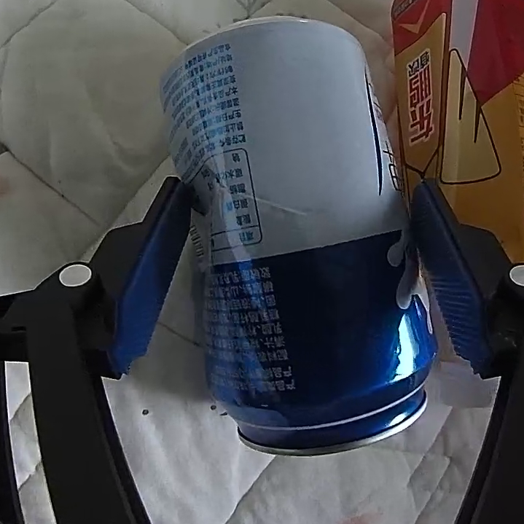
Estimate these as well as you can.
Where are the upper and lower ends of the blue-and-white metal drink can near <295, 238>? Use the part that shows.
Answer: <259, 18> and <336, 452>
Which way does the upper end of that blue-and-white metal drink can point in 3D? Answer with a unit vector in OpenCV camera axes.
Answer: (-0.16, -0.99, -0.04)
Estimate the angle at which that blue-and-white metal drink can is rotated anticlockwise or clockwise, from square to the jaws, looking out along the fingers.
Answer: Anticlockwise by 12 deg
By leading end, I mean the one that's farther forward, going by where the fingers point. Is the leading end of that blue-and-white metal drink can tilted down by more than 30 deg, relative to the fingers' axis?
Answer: Nope
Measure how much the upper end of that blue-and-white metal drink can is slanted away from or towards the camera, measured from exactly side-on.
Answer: 0 deg
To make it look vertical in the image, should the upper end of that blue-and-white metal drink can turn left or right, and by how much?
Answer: Turn it right by 10 deg
